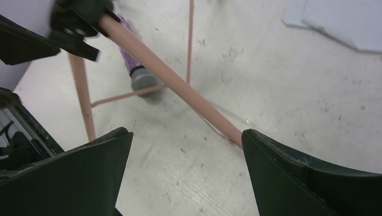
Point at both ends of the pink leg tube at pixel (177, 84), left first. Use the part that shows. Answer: (101, 18) and (245, 144)
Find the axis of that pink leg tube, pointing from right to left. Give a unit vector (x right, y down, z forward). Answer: x=-0.72, y=-0.62, z=-0.31
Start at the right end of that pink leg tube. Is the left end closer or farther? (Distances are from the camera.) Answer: closer
